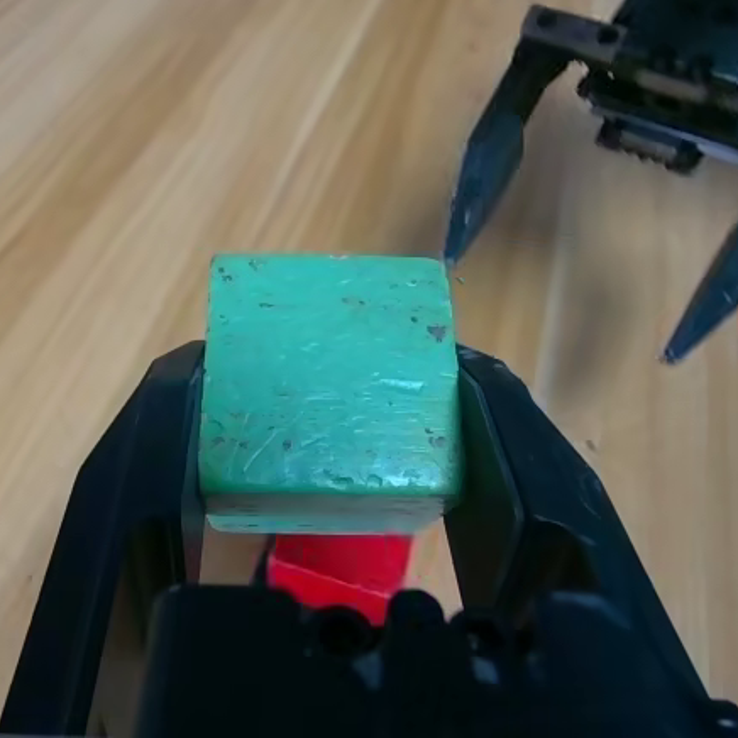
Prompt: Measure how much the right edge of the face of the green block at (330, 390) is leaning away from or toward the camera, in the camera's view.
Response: away by 6°

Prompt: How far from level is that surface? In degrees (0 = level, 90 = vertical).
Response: 9°

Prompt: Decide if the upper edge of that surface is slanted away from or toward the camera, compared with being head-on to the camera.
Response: away

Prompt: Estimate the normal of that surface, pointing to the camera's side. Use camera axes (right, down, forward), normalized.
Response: [0.14, -0.42, -0.90]

